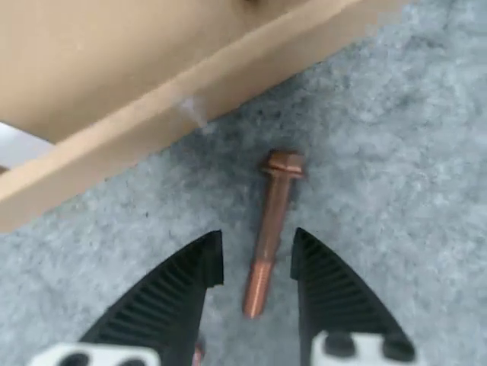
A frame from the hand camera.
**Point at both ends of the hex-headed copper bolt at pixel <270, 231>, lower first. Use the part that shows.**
<252, 318> and <287, 150>

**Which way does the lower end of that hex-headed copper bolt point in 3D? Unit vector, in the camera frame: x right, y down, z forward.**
x=-0.18, y=0.97, z=0.17

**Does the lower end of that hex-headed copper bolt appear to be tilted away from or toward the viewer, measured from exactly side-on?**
away

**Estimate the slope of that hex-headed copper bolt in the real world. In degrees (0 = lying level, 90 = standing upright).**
5 degrees

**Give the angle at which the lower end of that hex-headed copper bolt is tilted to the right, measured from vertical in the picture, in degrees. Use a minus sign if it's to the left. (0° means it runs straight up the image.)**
-12

